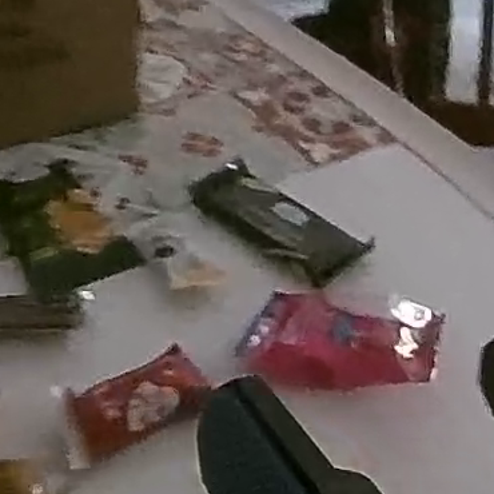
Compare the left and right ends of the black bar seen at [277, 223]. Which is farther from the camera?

left

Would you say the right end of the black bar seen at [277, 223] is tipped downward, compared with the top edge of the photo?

yep

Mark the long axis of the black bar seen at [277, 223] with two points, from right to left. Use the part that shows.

[358, 273] and [195, 174]

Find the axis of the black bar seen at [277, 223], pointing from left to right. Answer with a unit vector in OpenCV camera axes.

x=0.73, y=0.46, z=-0.51

